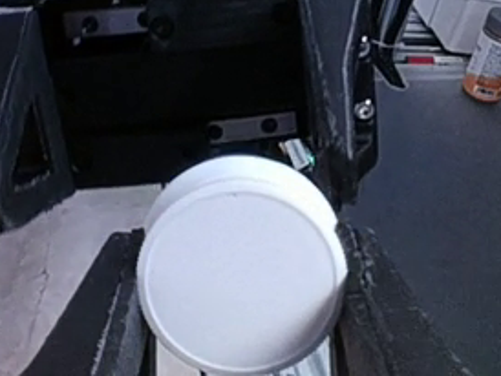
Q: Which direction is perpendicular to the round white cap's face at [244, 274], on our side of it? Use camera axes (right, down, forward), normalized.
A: x=0.01, y=0.15, z=-0.99
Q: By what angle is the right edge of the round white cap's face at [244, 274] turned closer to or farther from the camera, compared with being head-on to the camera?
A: 0 degrees.
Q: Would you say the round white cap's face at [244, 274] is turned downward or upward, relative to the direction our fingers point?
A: Upward.
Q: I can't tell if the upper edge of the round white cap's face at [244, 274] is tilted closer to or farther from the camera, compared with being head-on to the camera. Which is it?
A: Closer to the camera.
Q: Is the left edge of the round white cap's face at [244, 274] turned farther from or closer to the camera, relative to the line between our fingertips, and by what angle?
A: 0 degrees.
